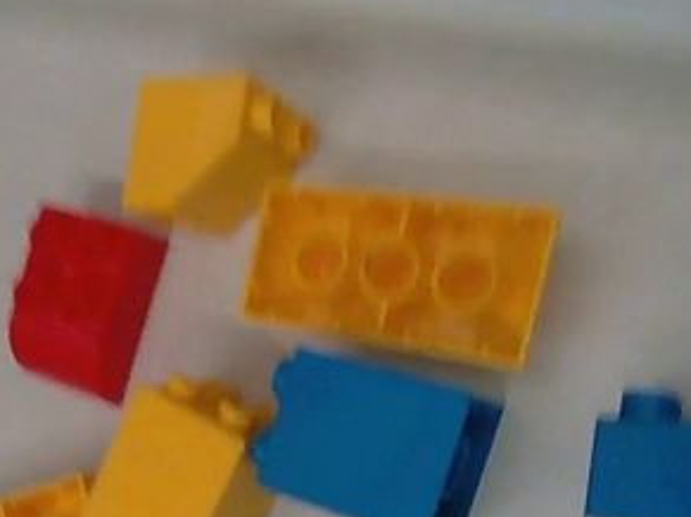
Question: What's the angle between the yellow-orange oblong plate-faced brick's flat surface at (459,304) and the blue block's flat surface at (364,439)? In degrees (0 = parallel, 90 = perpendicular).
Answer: 3 degrees.

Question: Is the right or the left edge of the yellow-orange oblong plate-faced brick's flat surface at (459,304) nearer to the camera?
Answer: Right.

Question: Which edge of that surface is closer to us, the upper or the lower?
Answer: Lower.

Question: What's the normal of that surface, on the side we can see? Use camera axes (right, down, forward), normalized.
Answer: x=-0.40, y=-0.18, z=-0.90

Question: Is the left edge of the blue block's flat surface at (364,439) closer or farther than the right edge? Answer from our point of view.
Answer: Farther.

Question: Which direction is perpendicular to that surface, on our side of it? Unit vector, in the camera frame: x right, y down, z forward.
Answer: x=-0.35, y=-0.21, z=-0.91

